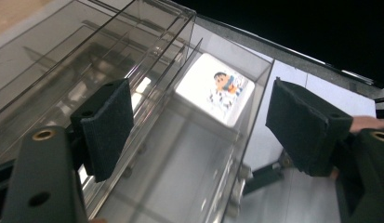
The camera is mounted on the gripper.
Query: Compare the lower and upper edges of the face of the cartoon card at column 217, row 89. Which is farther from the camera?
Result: The upper edge
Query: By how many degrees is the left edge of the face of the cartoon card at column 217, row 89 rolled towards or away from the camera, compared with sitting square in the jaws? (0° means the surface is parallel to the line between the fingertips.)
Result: 13° towards the camera
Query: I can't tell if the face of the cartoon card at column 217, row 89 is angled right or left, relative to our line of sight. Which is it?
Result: Right
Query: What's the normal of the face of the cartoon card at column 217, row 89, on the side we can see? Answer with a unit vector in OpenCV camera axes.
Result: (0.24, -0.48, -0.85)
